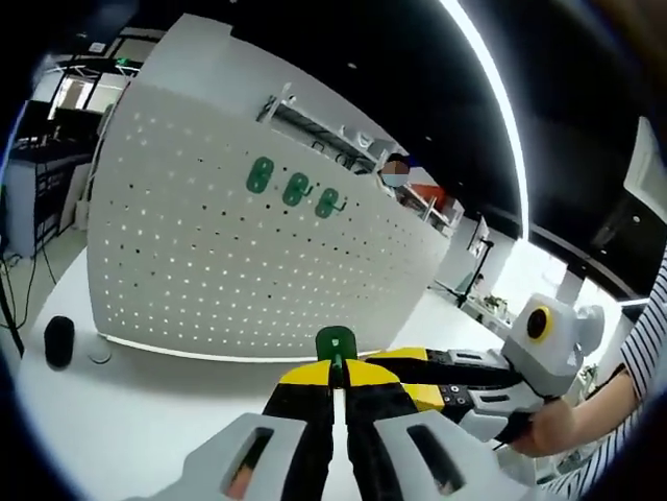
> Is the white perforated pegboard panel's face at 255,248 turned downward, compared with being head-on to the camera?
Yes
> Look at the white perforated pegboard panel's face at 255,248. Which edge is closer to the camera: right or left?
The left edge
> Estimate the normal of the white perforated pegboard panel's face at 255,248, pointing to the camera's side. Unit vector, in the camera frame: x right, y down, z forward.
(0.48, 0.40, -0.78)
